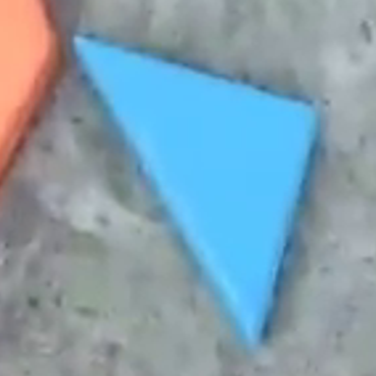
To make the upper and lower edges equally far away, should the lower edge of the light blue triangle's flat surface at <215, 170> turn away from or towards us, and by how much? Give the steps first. Normal (right, down, forward): [-0.03, -0.11, -0.99]
Result: Turn it away from us by 7°
